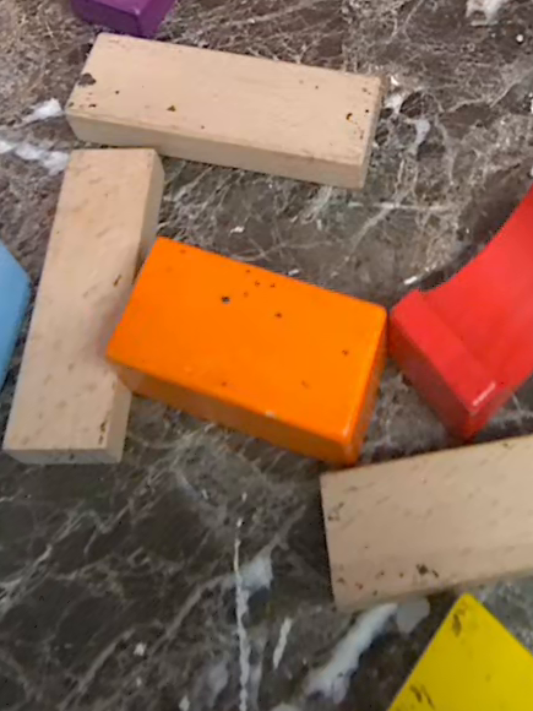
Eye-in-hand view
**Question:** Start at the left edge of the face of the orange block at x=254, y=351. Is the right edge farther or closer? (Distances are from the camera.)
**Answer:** Closer.

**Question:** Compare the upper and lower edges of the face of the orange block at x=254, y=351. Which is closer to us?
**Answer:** Lower.

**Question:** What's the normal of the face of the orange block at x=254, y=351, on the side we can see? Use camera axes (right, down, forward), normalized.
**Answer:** [-0.15, -0.29, -0.95]

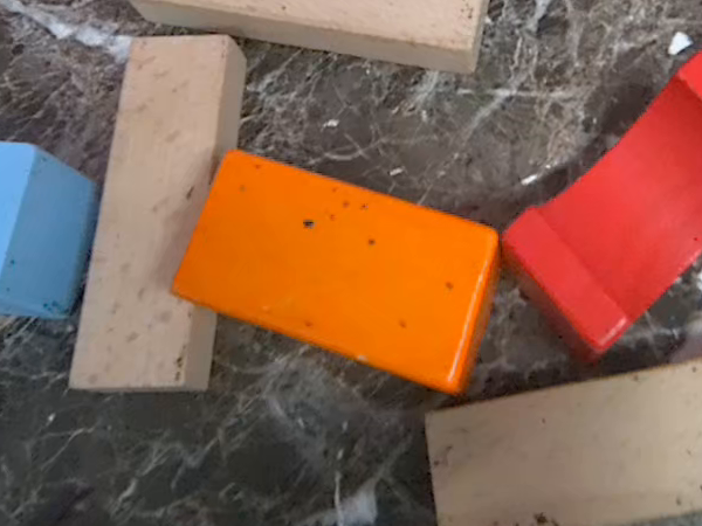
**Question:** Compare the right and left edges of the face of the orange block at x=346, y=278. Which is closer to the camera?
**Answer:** Right.

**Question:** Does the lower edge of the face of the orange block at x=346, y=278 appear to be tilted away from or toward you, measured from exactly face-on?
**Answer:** Toward.

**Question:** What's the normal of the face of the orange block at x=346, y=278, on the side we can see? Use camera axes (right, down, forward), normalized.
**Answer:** [-0.22, -0.18, -0.96]

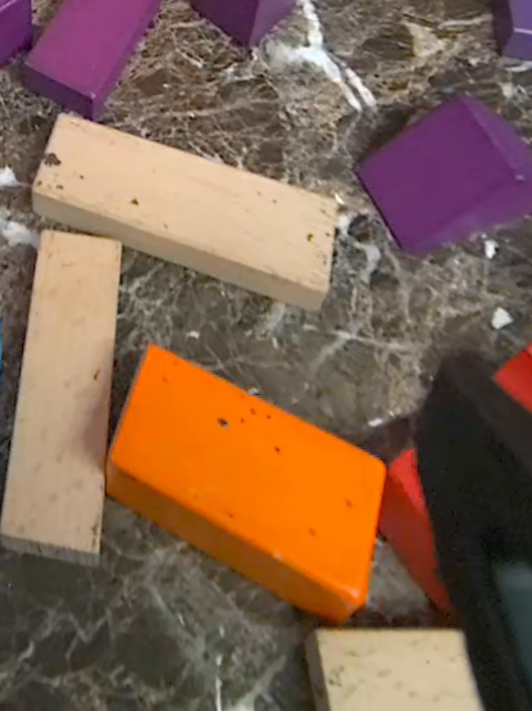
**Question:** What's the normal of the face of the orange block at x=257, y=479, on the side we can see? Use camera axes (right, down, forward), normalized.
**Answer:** [0.16, -0.33, -0.93]

